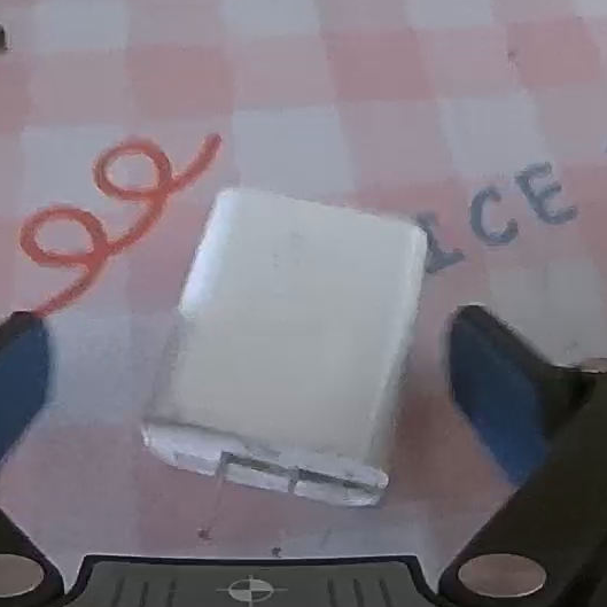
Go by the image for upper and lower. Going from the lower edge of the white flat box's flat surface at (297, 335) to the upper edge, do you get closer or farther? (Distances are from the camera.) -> farther
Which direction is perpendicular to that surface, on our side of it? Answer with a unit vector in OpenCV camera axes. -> (0.06, -0.42, -0.91)
